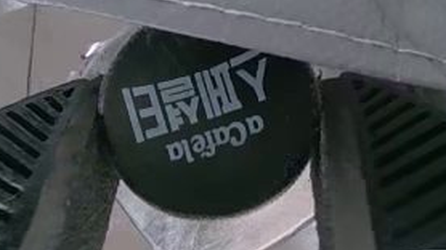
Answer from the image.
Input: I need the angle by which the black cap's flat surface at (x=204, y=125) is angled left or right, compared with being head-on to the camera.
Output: Left by 5°.
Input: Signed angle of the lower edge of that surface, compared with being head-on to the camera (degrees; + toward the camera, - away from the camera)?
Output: -1
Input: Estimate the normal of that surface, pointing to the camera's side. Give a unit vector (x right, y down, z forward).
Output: x=-0.05, y=0.01, z=-1.00
